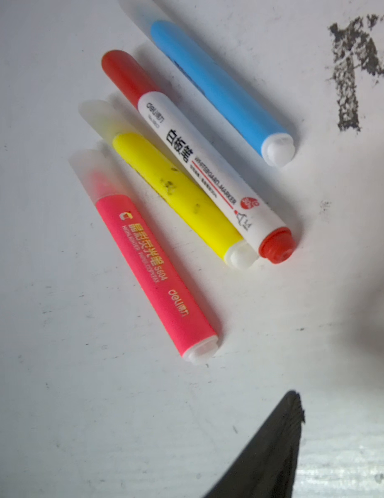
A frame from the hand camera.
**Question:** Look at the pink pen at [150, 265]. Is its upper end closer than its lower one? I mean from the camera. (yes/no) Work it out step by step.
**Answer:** Ends: upper [82, 150]; lower [207, 360]
Axis, lower to upper (right, down, forward): x=-0.43, y=-0.72, z=0.54
Result: No.

